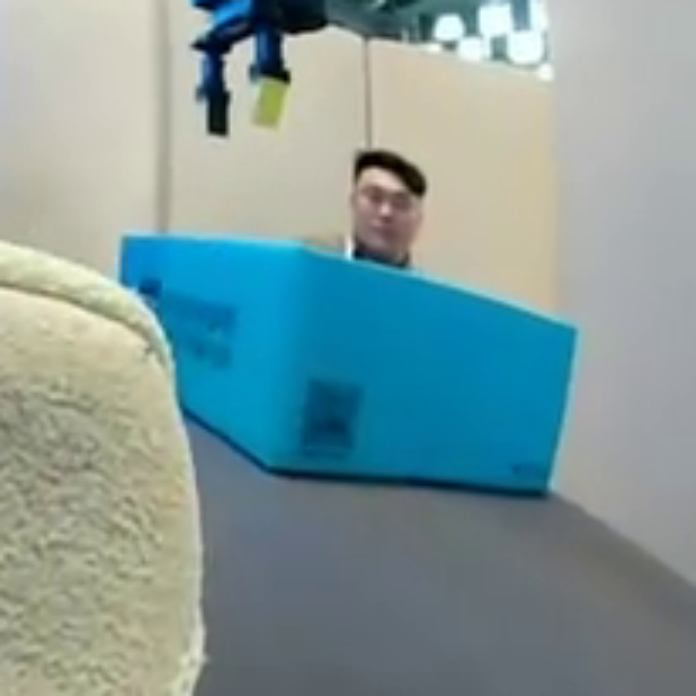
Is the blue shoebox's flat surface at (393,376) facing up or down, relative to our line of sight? Down
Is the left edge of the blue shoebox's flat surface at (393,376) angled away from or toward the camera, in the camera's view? Toward the camera
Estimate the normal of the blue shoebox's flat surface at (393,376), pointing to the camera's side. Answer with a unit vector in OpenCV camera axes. [0.56, 0.17, -0.81]
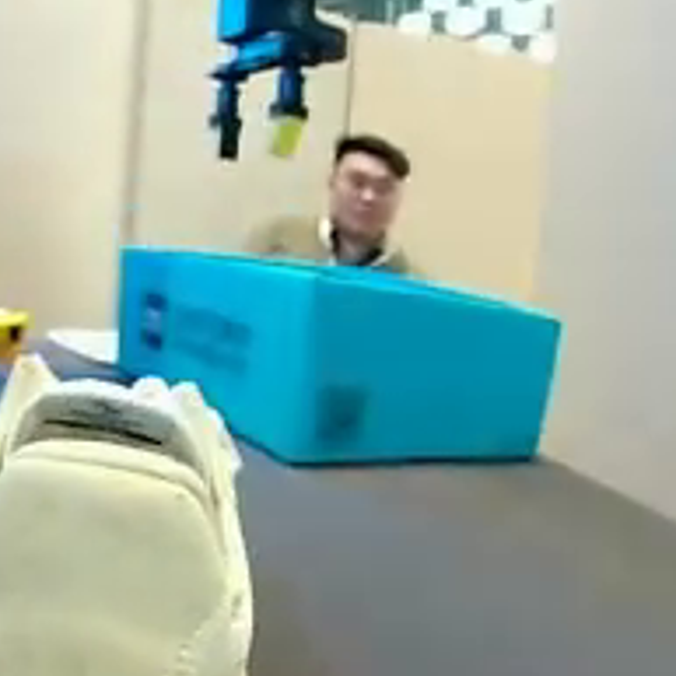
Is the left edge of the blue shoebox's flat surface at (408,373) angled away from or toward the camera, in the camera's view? Toward the camera
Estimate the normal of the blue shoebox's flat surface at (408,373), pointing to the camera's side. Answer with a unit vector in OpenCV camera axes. [0.61, 0.19, -0.77]
